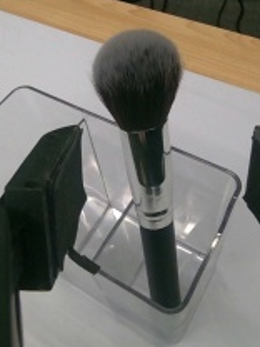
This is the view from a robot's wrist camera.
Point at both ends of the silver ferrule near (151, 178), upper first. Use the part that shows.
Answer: (144, 128) and (157, 228)
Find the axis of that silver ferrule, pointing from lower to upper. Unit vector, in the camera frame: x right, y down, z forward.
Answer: [-0.14, -0.85, -0.51]
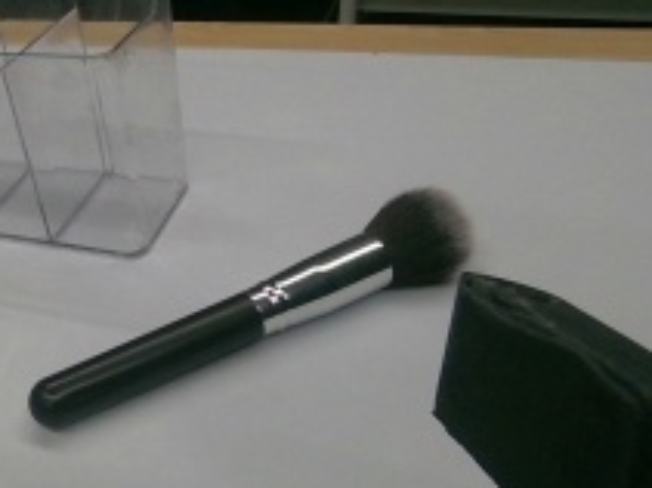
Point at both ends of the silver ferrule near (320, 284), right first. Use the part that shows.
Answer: (387, 254) and (255, 314)
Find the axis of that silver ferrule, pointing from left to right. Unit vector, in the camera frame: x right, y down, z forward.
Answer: [0.81, -0.36, 0.47]
